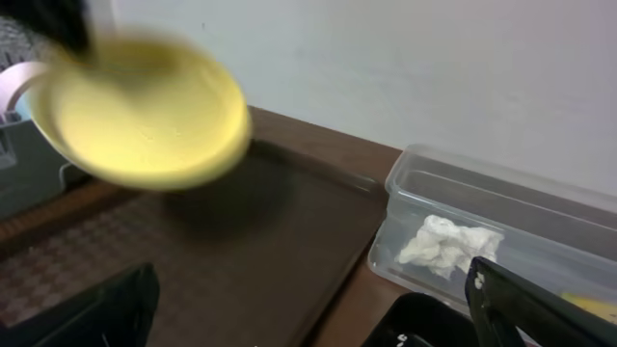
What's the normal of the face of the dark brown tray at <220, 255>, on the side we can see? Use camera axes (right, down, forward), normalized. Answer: [0.09, -0.86, -0.50]
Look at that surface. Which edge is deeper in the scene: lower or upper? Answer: the upper edge
